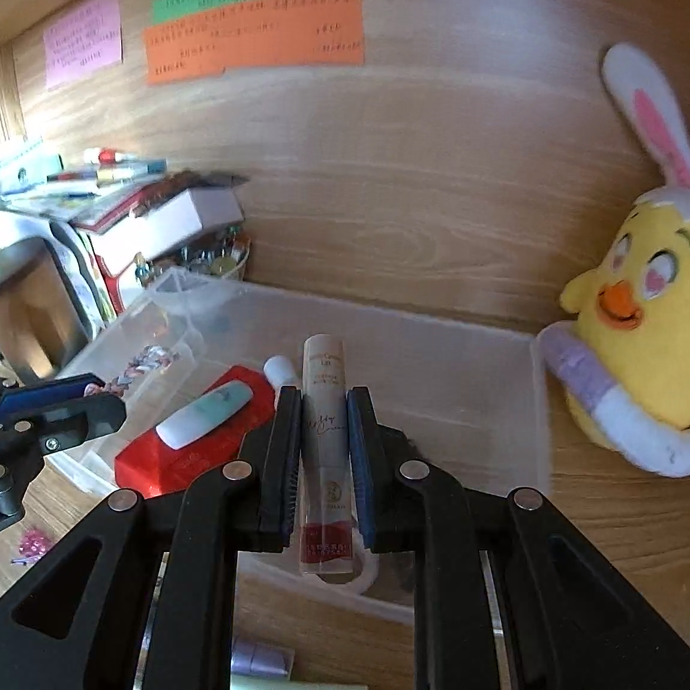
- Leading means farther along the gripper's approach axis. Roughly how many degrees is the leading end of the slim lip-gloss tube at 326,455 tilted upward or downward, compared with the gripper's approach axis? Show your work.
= Ends: upper 324,335; lower 328,573
Axis, lower to upper (right, down, forward): x=-0.05, y=-0.80, z=0.59
Fingers: x=-0.07, y=-0.35, z=0.93
Result: Up by 33 degrees.
